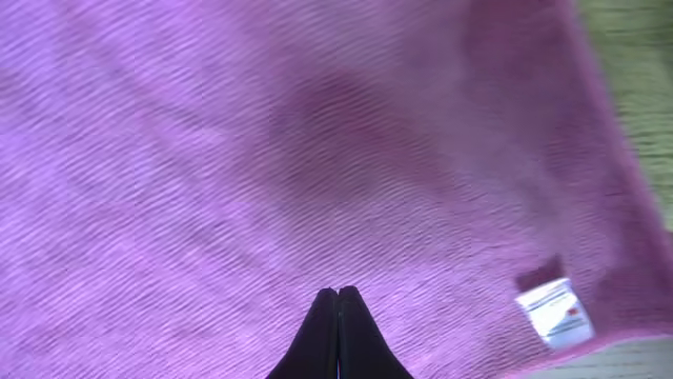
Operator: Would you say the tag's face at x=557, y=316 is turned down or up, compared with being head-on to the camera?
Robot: down
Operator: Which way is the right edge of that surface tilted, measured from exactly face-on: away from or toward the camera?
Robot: away
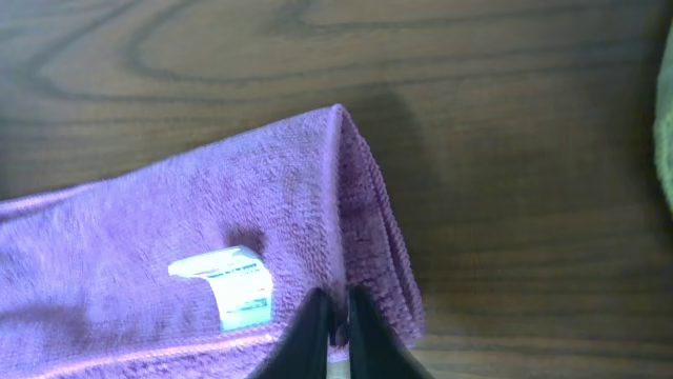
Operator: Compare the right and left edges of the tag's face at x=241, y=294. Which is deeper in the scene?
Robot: left
